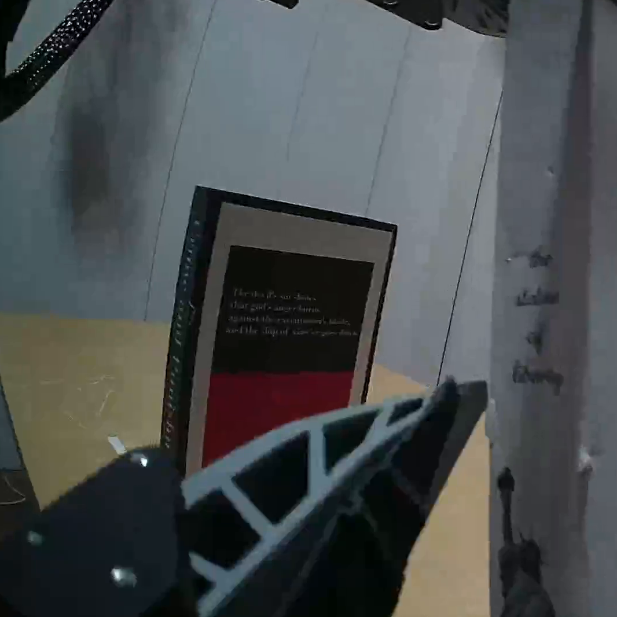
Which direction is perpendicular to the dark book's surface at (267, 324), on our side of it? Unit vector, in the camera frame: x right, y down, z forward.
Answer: [0.44, 0.23, -0.87]
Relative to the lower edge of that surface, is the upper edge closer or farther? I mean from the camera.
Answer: Closer
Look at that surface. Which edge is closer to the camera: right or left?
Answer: Left
